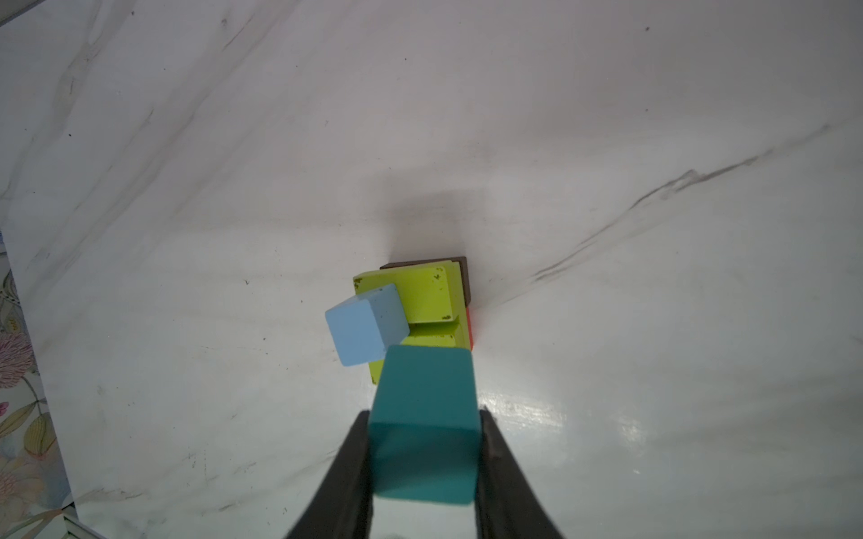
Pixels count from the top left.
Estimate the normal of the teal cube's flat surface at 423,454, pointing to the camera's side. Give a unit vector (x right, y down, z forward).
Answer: x=-0.03, y=0.24, z=-0.97
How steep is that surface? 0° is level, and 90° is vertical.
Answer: 17 degrees.
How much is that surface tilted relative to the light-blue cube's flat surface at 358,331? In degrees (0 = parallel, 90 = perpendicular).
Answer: 17 degrees.
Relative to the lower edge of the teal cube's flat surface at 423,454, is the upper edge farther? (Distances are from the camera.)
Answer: No.
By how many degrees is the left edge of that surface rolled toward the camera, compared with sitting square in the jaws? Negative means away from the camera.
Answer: -4
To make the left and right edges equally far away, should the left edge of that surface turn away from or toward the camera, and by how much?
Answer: Turn it toward the camera by 5 degrees.
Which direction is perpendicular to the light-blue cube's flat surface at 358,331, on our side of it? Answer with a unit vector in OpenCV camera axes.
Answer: x=-0.32, y=0.21, z=-0.92
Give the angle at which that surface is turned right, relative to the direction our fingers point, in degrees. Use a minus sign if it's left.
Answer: -22
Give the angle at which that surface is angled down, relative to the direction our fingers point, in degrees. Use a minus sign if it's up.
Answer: -16
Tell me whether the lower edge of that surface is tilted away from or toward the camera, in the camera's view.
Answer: Away.
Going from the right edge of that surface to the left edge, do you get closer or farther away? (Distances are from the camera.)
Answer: Farther away.
